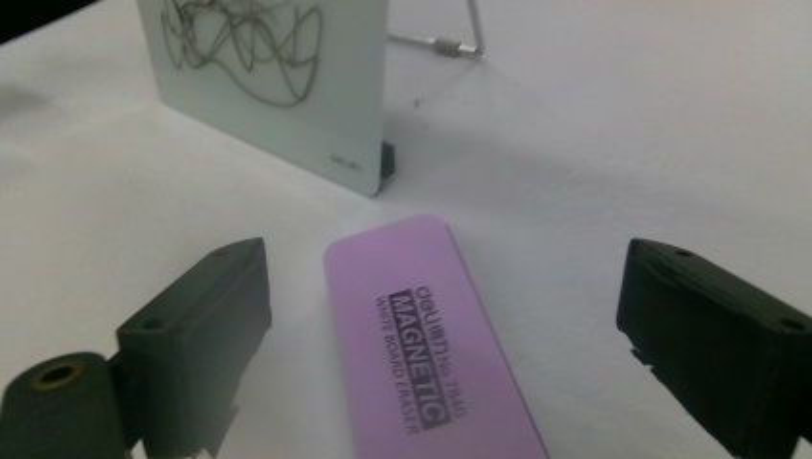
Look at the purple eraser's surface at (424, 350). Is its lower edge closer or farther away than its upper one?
Closer
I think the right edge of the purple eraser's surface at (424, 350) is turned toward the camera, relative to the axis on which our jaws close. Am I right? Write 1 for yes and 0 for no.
1
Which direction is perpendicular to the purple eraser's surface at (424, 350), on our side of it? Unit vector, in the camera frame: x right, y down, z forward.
[-0.15, -0.63, -0.77]
